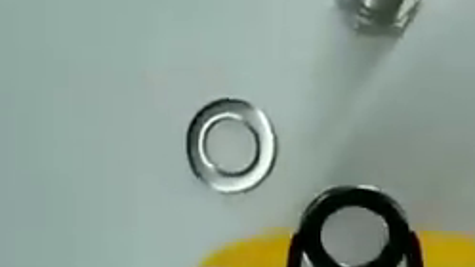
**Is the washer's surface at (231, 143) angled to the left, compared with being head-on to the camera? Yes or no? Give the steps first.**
Normal (right, down, forward): (-0.29, 0.03, -0.96)
Result: Yes

